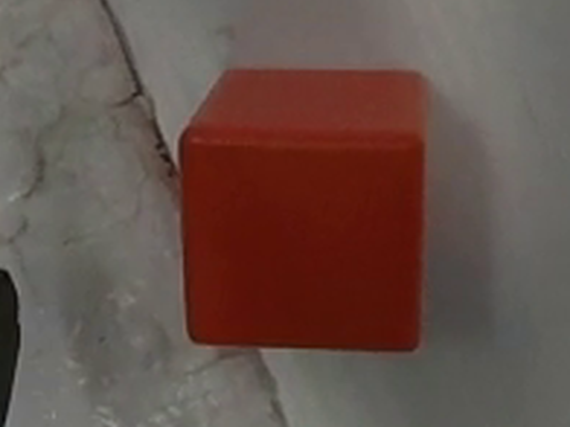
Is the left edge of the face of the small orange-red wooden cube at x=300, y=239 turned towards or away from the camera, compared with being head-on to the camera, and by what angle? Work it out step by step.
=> Normal (right, down, forward): [-0.19, 0.37, -0.91]
Result: Away by 11 deg
